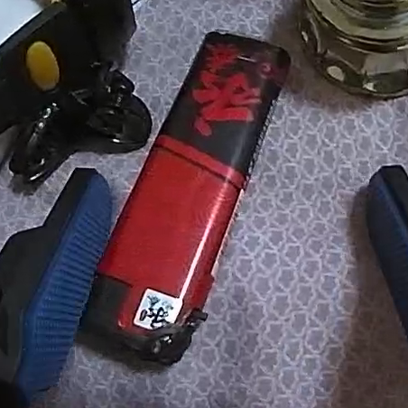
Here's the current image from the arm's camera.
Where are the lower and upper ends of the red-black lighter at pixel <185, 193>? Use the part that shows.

<122, 350> and <247, 34>

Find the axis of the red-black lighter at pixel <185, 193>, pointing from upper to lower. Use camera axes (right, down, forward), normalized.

[-0.33, 0.89, -0.32]

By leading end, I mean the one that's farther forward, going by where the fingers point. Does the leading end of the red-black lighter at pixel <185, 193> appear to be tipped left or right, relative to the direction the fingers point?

Right

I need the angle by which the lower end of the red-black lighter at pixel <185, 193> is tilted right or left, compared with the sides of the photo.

Left by 22 degrees

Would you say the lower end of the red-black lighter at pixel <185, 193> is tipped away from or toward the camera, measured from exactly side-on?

Toward the camera

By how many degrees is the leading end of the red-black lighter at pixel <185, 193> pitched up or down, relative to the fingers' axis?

Up by 37 degrees

